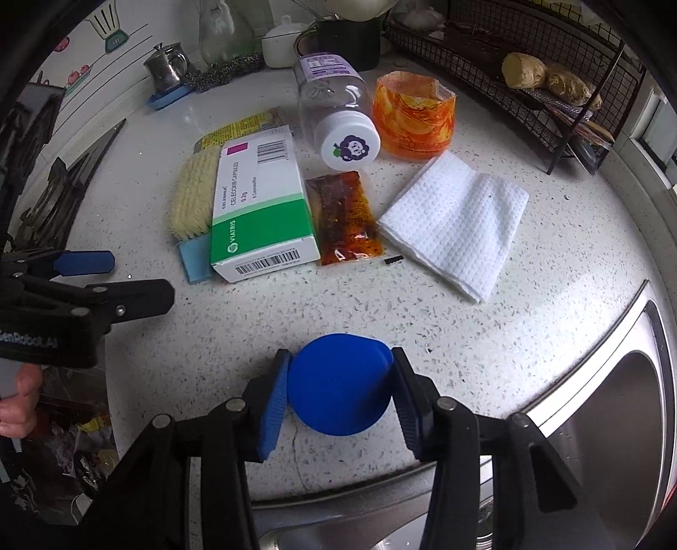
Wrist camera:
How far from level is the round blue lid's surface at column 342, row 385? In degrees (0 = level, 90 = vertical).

4 degrees

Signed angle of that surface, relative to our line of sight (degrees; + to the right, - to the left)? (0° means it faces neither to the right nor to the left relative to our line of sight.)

-3

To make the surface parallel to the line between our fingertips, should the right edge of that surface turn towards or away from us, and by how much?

Turn it 4 degrees away from us

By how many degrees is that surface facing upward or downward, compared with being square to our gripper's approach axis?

34 degrees up

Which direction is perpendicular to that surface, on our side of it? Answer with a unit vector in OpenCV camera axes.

x=-0.07, y=-0.38, z=-0.92

